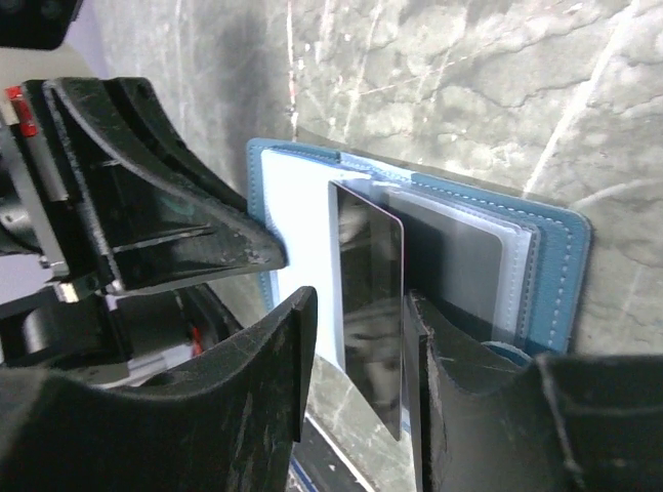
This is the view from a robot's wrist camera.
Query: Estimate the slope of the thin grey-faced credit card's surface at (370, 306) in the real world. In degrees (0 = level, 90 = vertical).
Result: 1 degree
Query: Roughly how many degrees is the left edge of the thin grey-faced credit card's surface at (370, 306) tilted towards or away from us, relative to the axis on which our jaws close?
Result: away from us by 52 degrees
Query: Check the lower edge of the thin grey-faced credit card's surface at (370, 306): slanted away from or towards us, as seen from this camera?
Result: away from us
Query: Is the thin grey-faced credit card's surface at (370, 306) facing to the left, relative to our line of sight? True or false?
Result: true
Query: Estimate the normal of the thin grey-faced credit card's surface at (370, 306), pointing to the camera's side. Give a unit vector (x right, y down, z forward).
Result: (-0.84, 0.22, -0.49)
